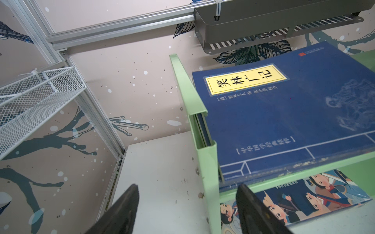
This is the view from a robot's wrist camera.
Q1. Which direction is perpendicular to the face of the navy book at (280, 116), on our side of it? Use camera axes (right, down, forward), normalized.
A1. x=-0.11, y=-0.62, z=-0.78

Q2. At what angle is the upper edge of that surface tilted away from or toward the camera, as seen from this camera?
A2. Away by 41°

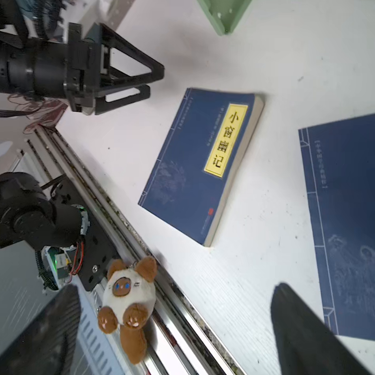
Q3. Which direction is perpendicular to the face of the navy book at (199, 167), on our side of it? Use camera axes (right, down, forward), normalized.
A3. x=-0.57, y=-0.25, z=-0.78

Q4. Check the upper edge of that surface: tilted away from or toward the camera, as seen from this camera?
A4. Away

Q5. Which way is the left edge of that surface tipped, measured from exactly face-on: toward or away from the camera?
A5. Away

